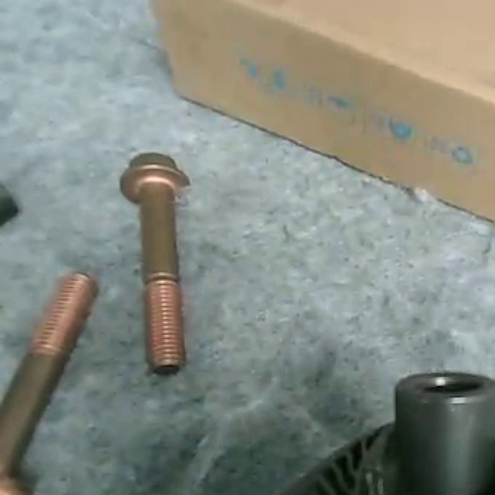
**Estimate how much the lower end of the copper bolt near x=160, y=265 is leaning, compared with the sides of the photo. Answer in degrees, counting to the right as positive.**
5

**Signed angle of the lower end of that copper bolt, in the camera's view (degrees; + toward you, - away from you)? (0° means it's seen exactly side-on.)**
35

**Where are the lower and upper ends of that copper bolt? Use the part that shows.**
x=169, y=373 and x=151, y=153

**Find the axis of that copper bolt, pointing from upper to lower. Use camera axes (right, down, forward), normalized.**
x=0.10, y=0.81, z=-0.57

